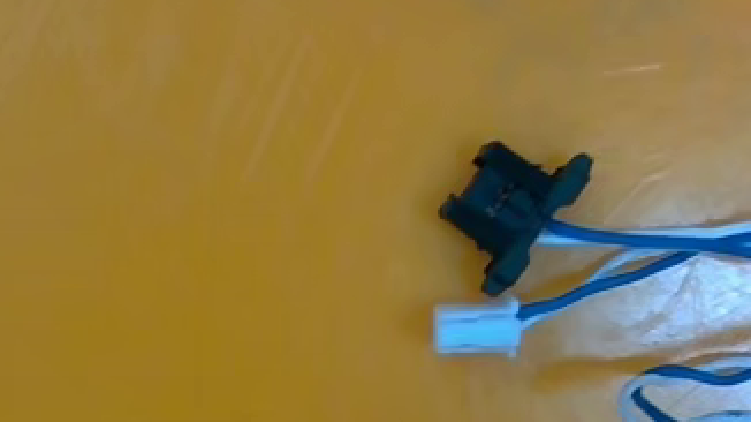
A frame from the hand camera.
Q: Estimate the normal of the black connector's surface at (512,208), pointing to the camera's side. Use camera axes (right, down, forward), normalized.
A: (0.09, -0.08, -0.99)
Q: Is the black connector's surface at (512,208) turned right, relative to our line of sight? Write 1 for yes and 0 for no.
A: 1
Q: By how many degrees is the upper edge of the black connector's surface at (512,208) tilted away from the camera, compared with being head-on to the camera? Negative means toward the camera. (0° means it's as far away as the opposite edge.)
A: 4
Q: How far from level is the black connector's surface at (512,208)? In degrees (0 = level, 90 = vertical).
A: 8 degrees.
